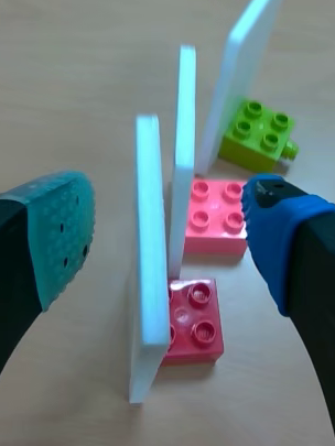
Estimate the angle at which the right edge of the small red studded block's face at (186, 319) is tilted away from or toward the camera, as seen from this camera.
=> 3° away from the camera
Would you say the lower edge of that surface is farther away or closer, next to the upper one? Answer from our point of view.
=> closer
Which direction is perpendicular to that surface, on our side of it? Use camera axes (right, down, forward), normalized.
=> x=0.02, y=-0.39, z=-0.92
